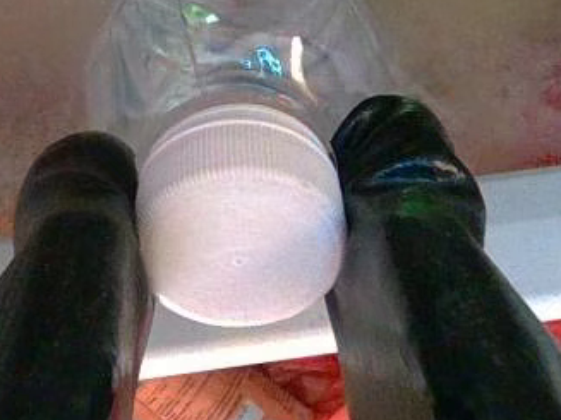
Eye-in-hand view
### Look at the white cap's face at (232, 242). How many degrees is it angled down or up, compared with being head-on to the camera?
27° down

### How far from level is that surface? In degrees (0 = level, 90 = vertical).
63°

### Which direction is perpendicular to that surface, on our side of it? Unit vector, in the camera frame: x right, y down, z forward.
x=0.04, y=0.41, z=-0.91

